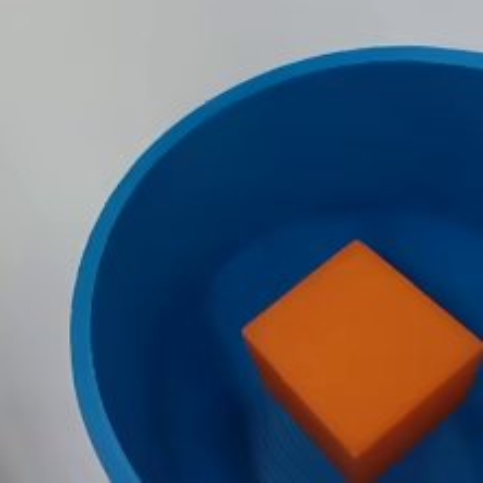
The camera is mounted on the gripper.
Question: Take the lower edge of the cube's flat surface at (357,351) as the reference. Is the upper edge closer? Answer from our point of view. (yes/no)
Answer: No.

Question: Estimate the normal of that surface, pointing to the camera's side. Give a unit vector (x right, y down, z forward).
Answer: [-0.16, -0.51, -0.85]

